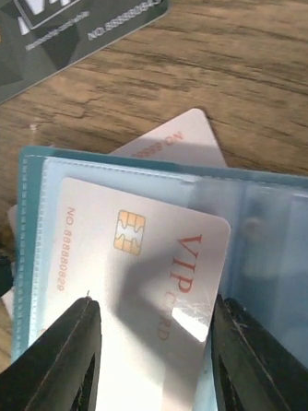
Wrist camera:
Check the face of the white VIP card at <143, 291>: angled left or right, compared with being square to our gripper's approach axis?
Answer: left
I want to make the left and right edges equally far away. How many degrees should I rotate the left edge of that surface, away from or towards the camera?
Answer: turn it towards the camera by 31°
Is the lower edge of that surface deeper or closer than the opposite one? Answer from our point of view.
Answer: deeper
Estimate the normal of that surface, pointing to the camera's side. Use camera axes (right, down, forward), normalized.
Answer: x=-0.47, y=0.07, z=-0.88
